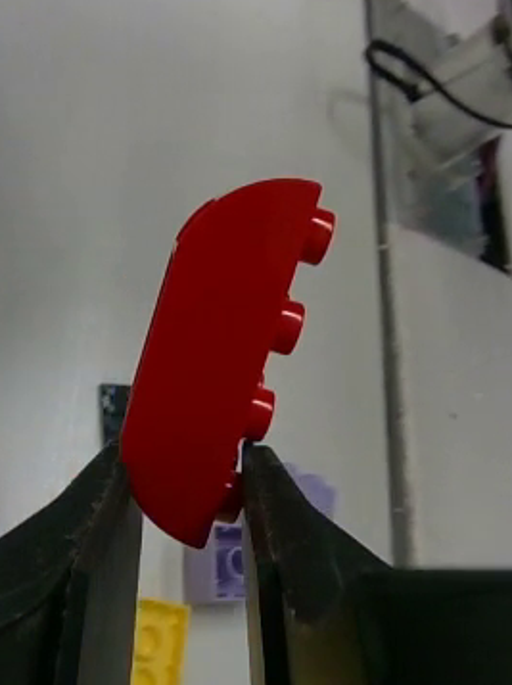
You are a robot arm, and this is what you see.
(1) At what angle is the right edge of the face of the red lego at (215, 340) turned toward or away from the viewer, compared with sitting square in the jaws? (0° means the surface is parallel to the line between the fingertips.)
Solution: Toward the viewer by 1°.
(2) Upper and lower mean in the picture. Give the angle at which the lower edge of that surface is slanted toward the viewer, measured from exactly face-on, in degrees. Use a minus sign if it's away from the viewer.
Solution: -7
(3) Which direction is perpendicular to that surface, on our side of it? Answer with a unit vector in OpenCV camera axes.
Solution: [0.03, 0.12, -0.99]
